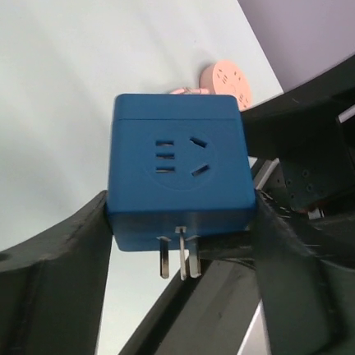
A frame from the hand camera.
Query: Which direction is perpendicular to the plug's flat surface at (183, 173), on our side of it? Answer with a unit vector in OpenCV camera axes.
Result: x=0.05, y=-0.42, z=-0.91
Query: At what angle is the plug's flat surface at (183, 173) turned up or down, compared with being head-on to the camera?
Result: up by 25°
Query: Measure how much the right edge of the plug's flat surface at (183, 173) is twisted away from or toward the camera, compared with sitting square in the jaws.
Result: away from the camera by 5°
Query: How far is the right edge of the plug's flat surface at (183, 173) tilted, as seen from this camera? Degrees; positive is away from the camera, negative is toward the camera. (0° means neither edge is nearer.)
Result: 4
